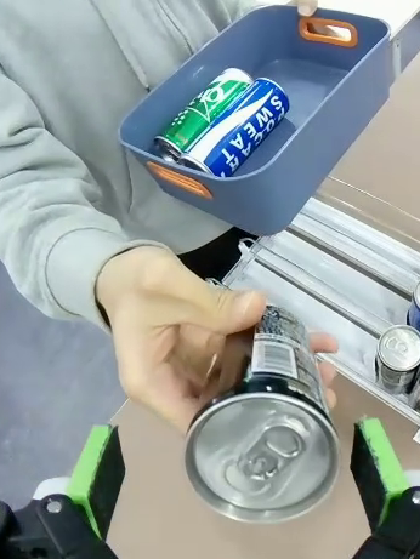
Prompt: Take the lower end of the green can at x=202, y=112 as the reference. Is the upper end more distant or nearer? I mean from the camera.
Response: More distant

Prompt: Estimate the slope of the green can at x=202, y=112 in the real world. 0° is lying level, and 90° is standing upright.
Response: 4°

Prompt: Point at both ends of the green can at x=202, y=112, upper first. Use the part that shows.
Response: x=244, y=70 and x=161, y=155

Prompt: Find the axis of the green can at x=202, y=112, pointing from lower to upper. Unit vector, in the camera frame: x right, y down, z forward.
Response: x=0.62, y=-0.78, z=0.11

